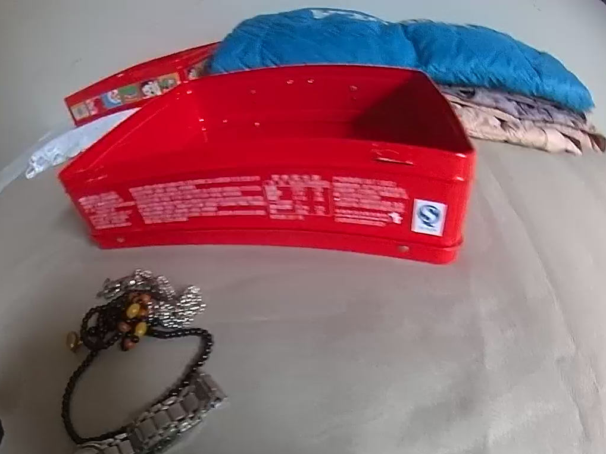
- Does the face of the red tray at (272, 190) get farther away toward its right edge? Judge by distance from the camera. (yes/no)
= No
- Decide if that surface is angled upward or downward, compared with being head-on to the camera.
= Down
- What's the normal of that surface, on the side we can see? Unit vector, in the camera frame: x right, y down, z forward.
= (-0.18, 0.56, -0.81)
